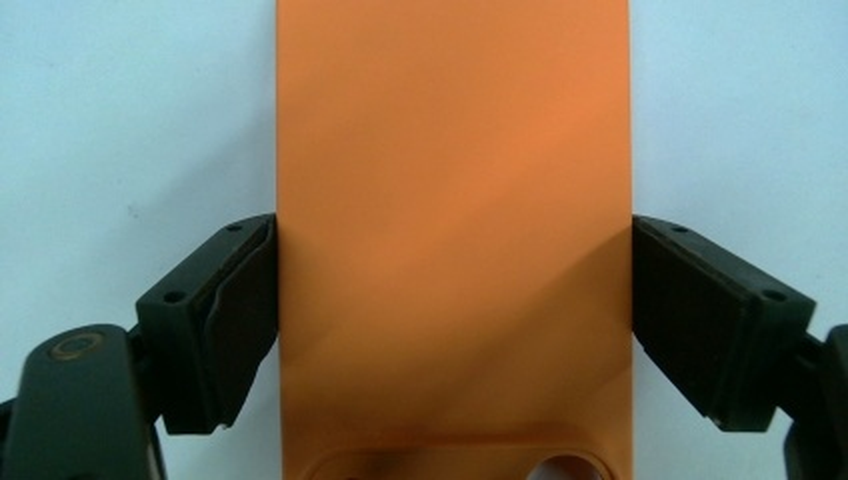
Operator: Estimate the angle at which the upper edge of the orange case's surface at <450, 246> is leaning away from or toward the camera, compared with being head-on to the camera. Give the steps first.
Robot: Normal (right, down, forward): [0.04, 0.02, -1.00]
Result: toward by 2 degrees
